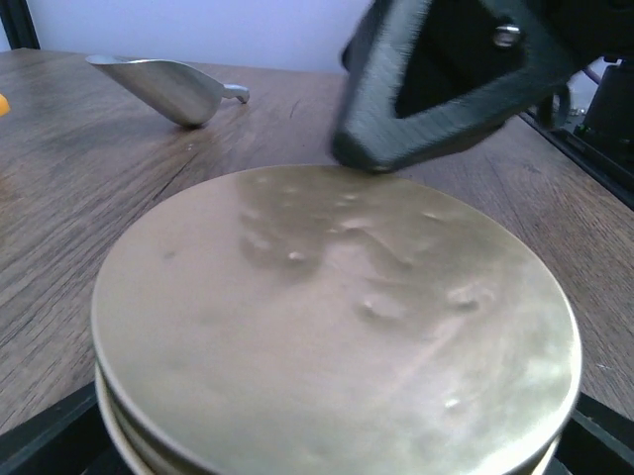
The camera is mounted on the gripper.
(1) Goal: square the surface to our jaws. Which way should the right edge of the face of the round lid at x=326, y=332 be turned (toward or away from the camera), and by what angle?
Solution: Turn it 4 deg toward the camera.
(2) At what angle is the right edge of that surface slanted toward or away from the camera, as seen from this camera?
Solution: 5 deg away.
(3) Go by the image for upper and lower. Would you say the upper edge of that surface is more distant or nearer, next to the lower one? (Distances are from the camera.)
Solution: More distant.
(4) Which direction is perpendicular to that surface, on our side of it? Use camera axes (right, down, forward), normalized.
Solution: x=0.05, y=-0.79, z=-0.61
